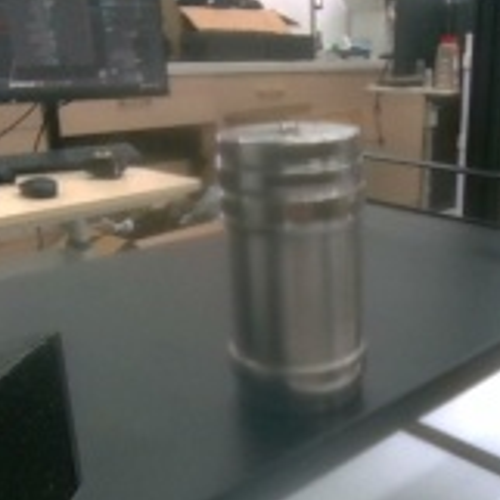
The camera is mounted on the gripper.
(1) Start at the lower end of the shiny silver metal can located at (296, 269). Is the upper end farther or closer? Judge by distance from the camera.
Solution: Closer
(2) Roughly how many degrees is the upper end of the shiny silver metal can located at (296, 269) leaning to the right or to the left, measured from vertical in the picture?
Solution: 3 deg left
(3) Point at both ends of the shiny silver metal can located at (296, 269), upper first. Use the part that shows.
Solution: (289, 122) and (303, 412)
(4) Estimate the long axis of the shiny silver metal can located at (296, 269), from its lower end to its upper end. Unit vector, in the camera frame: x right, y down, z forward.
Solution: x=-0.07, y=-0.96, z=-0.29
